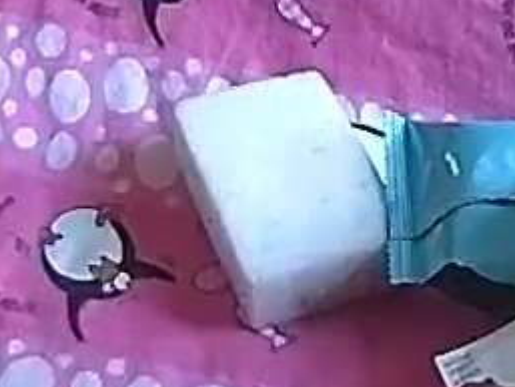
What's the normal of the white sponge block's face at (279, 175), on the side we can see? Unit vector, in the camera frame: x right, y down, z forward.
(-0.03, -0.66, -0.75)
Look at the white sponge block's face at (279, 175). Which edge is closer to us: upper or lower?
Lower
